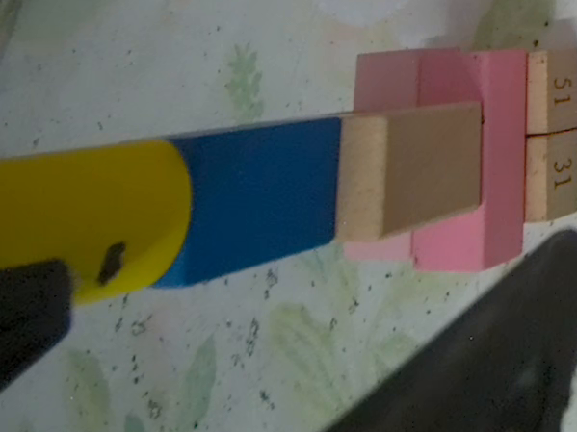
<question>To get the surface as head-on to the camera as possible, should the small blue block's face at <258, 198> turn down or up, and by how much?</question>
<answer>Turn it up by 3°.</answer>
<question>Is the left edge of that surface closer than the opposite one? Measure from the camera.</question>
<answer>Yes.</answer>
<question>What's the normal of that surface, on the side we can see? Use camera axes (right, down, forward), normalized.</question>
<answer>(0.51, 0.06, -0.86)</answer>
